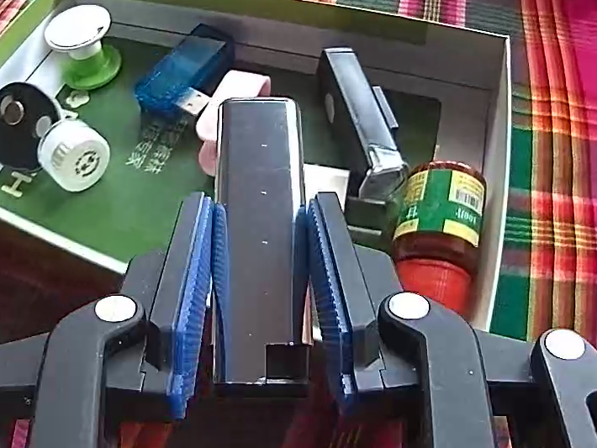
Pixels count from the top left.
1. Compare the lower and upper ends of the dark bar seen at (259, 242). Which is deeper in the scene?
the upper end
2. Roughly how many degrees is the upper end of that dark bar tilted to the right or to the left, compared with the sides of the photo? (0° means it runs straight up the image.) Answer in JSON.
{"direction": "none", "degrees": 0}
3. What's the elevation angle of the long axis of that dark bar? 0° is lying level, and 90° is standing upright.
2°
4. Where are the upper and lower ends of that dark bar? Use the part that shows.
(260, 96) and (258, 387)
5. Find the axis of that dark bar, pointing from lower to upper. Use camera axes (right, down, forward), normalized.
[-0.04, -0.90, 0.44]
